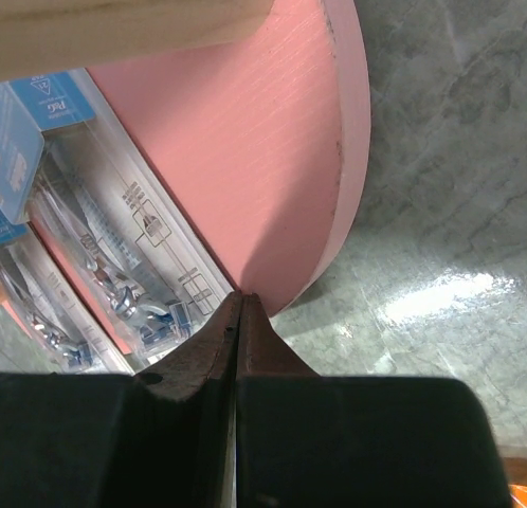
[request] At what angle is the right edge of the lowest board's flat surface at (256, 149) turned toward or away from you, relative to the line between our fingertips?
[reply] Toward by 36 degrees
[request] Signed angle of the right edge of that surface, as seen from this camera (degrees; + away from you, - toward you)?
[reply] -39
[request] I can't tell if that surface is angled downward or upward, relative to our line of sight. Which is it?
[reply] Down
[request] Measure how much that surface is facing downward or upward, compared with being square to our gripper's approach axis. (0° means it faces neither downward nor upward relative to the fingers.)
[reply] Up by 17 degrees
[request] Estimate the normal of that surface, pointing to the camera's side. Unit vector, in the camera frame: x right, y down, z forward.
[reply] x=-0.59, y=0.45, z=-0.67
